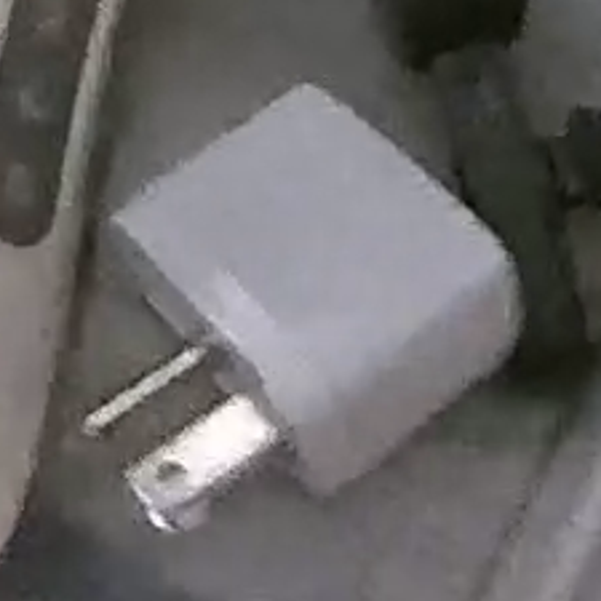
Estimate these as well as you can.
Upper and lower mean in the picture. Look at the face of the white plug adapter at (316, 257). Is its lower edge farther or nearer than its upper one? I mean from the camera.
Nearer
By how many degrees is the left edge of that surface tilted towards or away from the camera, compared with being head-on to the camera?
9° away from the camera
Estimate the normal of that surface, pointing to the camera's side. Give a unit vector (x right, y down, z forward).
x=-0.15, y=-0.46, z=-0.88
